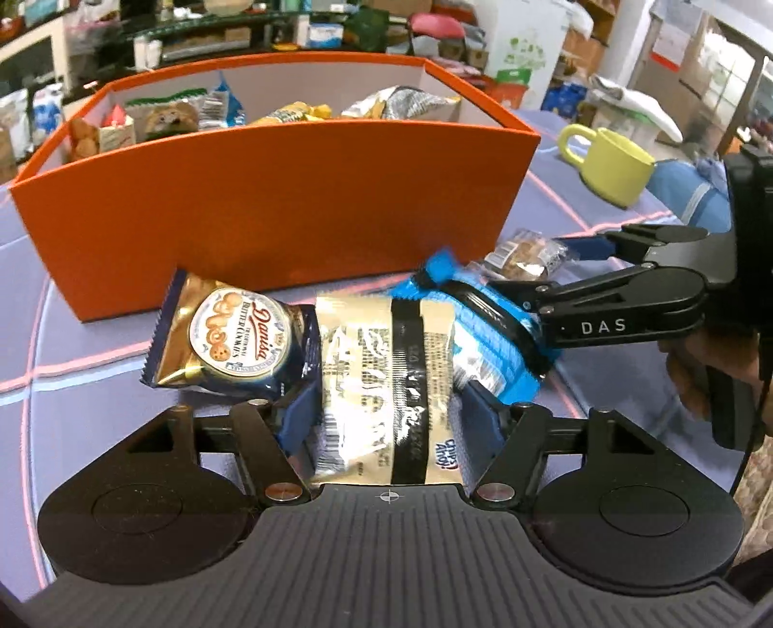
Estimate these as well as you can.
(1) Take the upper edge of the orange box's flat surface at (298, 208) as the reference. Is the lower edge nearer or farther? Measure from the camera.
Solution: farther
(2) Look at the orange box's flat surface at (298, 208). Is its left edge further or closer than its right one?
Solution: closer
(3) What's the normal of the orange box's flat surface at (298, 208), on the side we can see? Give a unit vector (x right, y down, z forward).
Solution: [0.31, 0.77, -0.55]
